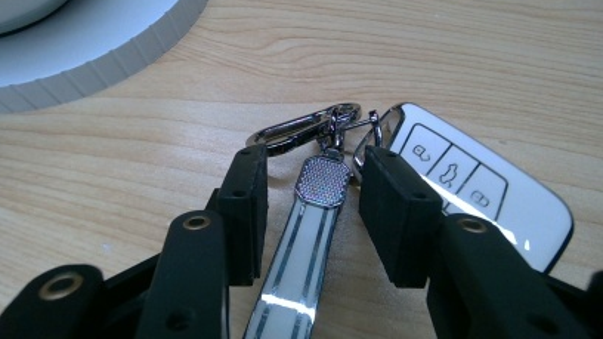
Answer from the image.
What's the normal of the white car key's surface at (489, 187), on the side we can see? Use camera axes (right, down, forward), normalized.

(-0.05, -0.40, -0.92)

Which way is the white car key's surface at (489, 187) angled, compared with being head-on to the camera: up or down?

up

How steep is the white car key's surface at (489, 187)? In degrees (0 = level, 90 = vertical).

4 degrees

